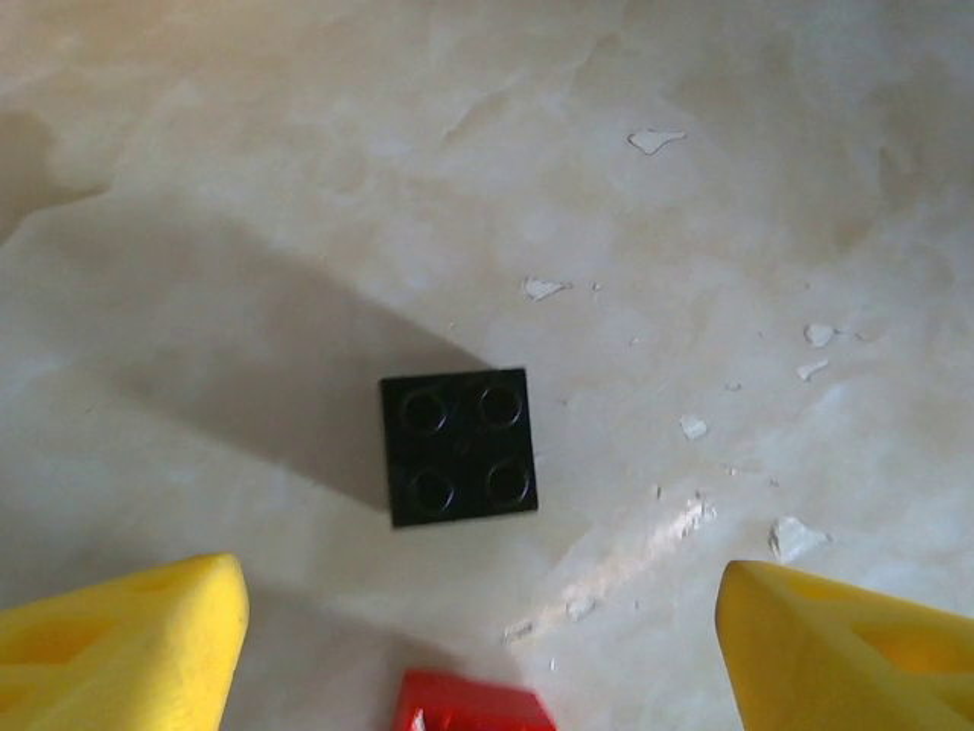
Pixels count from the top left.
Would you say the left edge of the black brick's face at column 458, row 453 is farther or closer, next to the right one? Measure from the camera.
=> Closer.
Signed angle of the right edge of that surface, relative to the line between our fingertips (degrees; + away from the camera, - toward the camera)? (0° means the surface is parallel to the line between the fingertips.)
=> 15
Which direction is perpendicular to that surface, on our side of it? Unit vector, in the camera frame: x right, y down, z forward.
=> x=0.27, y=-0.11, z=-0.96
